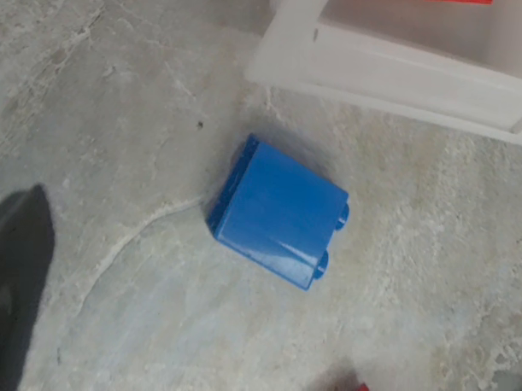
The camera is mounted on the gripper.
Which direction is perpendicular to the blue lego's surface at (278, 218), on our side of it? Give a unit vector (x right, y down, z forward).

[0.26, 0.22, -0.94]

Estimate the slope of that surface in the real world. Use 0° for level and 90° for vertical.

1°

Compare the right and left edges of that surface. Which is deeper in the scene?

The right edge

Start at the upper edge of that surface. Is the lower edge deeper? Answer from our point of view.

Yes

